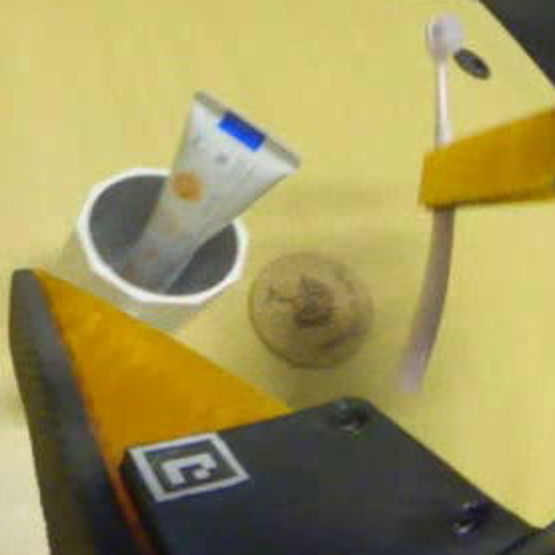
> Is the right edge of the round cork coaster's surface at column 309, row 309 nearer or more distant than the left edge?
More distant.
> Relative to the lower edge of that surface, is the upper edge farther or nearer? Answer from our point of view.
Farther.
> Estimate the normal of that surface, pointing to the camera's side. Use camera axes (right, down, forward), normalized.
(0.45, -0.46, -0.77)
